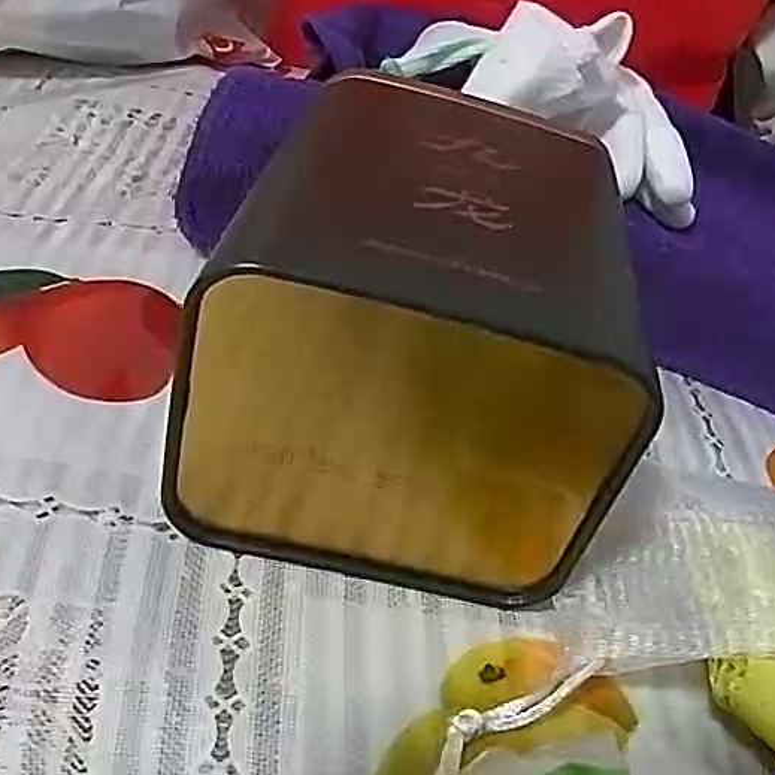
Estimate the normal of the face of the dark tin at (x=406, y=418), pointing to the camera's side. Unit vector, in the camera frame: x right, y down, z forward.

x=-0.11, y=0.56, z=-0.82

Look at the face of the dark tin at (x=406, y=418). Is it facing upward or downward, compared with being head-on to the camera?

Down.

